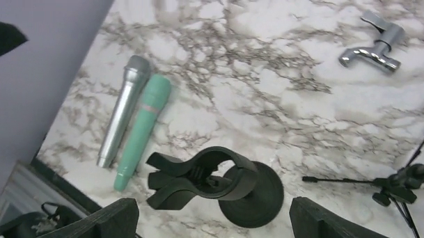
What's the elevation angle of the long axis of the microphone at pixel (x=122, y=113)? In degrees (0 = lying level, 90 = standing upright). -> 6 degrees
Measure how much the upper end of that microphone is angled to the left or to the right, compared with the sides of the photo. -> 20 degrees right
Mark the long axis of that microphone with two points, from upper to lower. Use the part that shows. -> (x=142, y=58) and (x=102, y=167)
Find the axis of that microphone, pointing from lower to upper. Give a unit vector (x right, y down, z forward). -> x=0.38, y=-0.92, z=0.05
